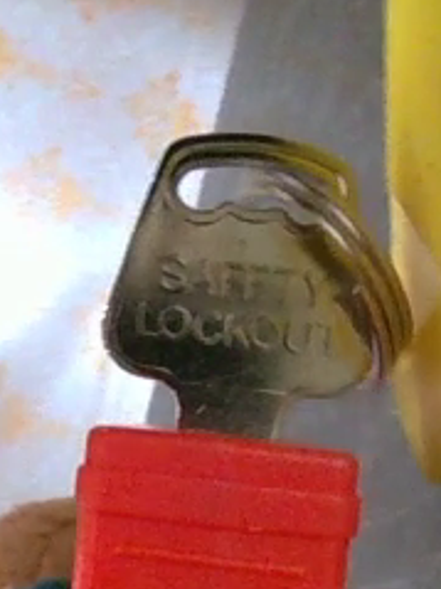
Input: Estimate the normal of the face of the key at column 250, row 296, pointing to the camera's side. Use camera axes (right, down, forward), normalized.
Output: x=0.01, y=-0.19, z=-0.98
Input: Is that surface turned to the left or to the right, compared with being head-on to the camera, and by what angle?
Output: 2 deg to the right
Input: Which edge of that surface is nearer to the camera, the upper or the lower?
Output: the lower edge
